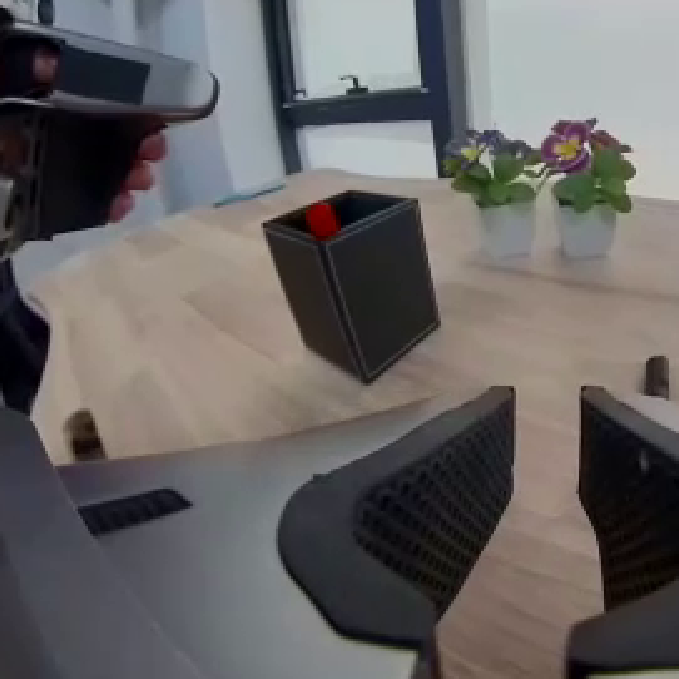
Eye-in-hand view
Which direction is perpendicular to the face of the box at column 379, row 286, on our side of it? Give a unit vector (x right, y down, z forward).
x=0.57, y=0.33, z=-0.76

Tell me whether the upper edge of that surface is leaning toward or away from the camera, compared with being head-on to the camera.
Toward the camera

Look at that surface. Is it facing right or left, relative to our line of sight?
Right

